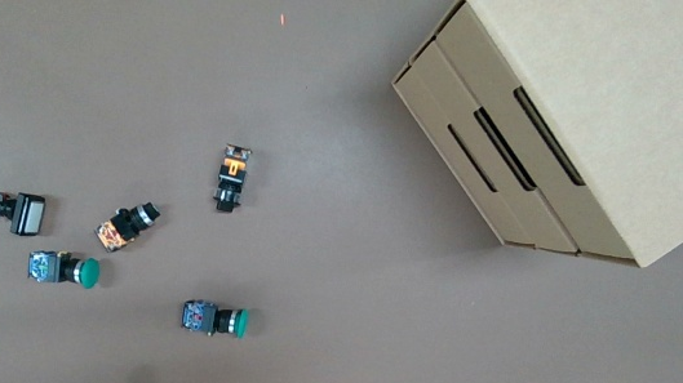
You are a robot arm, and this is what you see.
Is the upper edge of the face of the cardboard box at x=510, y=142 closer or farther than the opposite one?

closer

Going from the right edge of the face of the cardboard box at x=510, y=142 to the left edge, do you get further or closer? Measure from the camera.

further

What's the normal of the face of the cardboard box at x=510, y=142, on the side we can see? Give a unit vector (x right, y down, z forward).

(-0.79, 0.61, -0.11)

